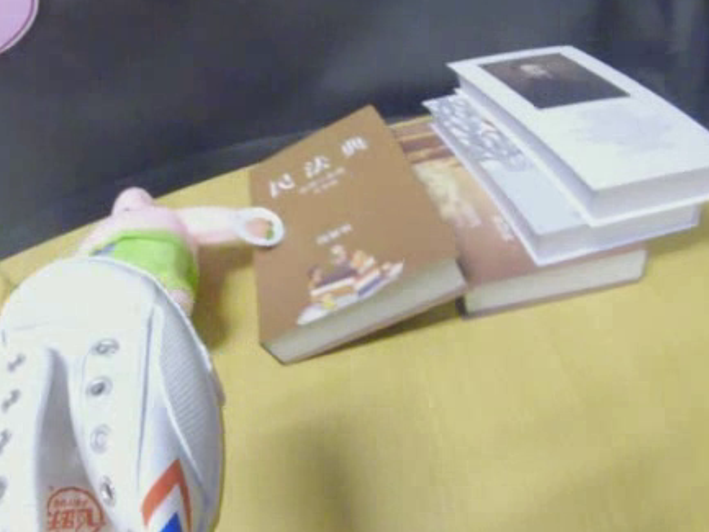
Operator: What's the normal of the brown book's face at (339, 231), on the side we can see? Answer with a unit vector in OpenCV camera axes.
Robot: [-0.46, -0.61, -0.65]
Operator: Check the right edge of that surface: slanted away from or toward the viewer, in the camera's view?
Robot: toward the viewer
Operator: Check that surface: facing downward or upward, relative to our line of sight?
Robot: upward
